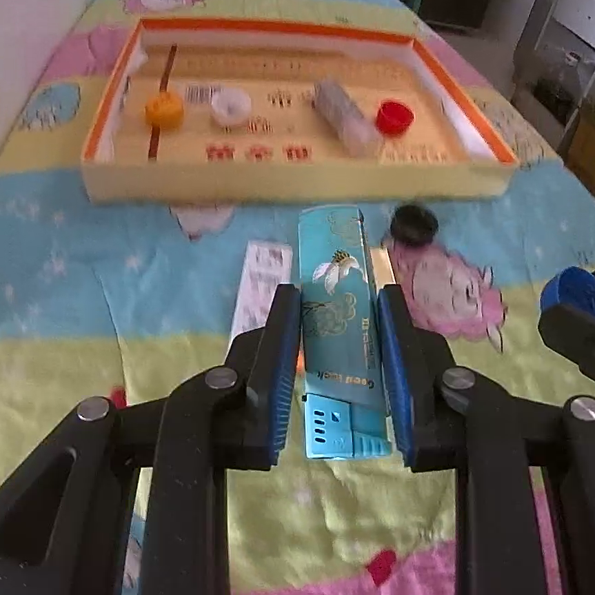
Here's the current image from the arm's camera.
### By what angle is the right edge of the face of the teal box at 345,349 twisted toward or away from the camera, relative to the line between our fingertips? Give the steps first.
Normal (right, down, forward): (-0.05, -0.38, -0.92)
Line between the fingertips: (1.00, 0.02, -0.09)
Result: away from the camera by 1 degree

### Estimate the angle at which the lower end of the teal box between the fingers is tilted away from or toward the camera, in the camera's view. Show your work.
Ends: lower 351,458; upper 330,206
Axis, upper to lower (right, down, forward): (0.03, 0.92, -0.38)
Result: toward the camera by 19 degrees

